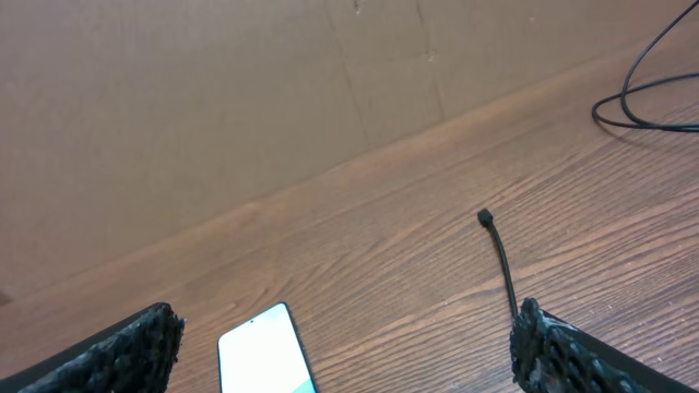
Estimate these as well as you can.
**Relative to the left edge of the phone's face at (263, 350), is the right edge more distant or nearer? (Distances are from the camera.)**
nearer

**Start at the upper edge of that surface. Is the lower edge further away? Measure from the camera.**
no

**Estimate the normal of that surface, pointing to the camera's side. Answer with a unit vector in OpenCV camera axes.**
(-0.33, -0.82, -0.48)

